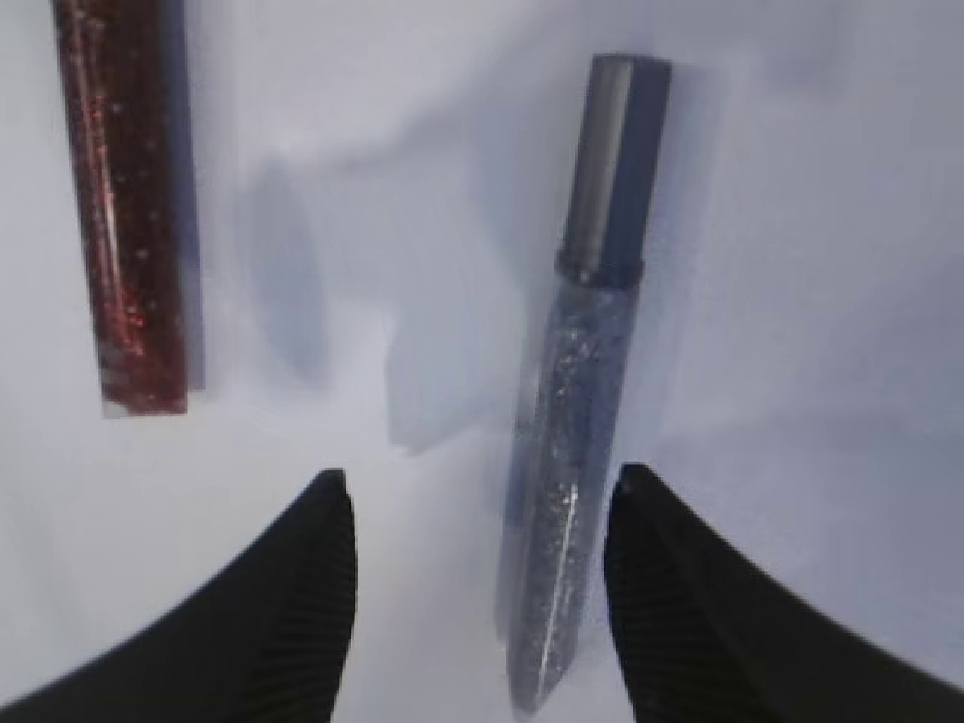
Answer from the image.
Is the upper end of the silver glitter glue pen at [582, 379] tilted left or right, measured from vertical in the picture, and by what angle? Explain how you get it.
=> Ends: upper [635, 56]; lower [529, 714]
Result: 9° right
